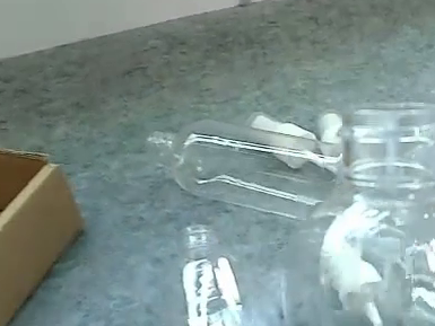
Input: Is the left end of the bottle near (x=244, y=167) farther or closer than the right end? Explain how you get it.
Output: Ends: left (x=147, y=148); right (x=334, y=184)
Axis, right to left (right, down, forward): x=-0.86, y=-0.15, z=0.49
Result: farther
